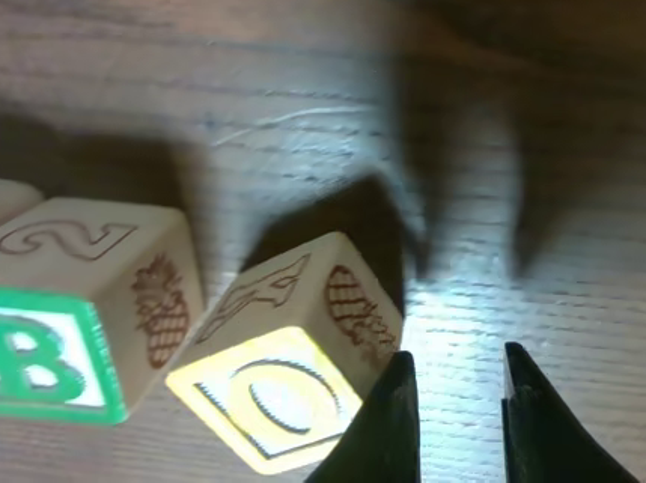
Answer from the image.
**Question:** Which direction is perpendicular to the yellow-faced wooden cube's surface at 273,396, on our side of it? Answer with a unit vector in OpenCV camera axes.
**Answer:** [-0.27, 0.49, -0.83]

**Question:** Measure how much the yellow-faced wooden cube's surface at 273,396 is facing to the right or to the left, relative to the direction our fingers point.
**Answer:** 3° to the left

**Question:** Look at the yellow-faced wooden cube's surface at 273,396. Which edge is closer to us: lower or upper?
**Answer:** the upper edge

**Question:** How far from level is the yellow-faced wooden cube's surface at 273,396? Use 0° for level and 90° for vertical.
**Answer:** 1°

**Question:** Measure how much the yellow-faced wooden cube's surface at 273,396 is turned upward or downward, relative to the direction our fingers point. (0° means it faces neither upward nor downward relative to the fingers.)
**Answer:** 1° downward

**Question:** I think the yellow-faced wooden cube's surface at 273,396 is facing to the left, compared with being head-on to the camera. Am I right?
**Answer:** yes

